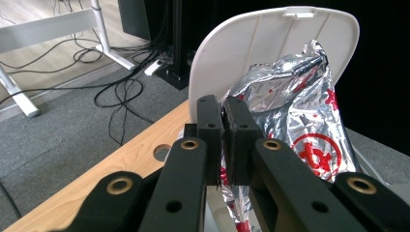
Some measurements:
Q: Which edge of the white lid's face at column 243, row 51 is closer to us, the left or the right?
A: Left
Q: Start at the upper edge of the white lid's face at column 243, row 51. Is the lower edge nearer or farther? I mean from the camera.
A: Farther
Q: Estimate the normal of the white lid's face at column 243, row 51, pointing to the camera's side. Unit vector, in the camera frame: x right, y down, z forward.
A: (0.35, 0.69, -0.63)
